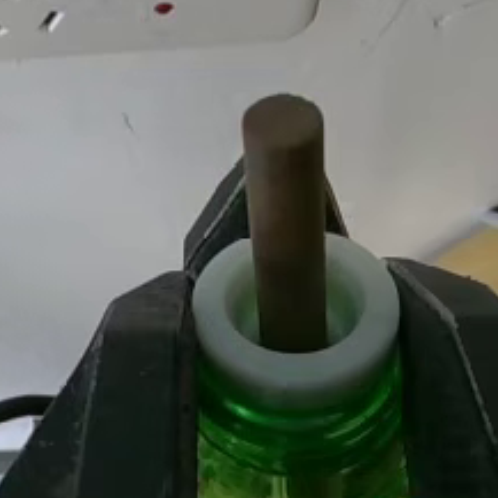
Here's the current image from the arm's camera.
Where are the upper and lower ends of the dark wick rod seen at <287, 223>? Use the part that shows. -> <282, 94> and <292, 352>
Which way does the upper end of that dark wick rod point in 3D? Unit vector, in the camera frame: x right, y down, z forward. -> x=-0.06, y=-0.78, z=-0.63
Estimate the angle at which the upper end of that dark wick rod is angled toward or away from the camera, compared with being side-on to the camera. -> 38 degrees toward the camera.
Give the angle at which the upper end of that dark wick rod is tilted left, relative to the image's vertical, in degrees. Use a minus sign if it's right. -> 2
